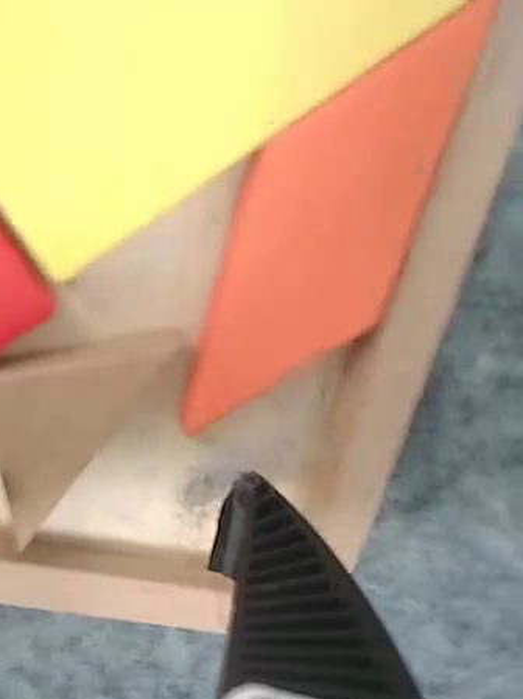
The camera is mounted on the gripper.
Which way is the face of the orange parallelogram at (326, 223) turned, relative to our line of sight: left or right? right
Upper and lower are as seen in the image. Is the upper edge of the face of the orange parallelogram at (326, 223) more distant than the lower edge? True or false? false
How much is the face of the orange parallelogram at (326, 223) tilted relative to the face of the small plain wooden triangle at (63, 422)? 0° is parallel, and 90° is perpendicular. 4°
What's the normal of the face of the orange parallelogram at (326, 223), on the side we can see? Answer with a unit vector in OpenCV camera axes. [0.20, 0.30, -0.93]
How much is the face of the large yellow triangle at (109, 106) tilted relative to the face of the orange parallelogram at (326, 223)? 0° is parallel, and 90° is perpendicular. 1°
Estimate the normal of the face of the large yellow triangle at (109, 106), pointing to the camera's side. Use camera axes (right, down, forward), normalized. [0.20, 0.31, -0.93]
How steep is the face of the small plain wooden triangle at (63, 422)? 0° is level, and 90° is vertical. 2°
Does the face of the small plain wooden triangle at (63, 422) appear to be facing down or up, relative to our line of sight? down
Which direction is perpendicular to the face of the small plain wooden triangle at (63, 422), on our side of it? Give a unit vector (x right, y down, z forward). [0.26, 0.31, -0.91]
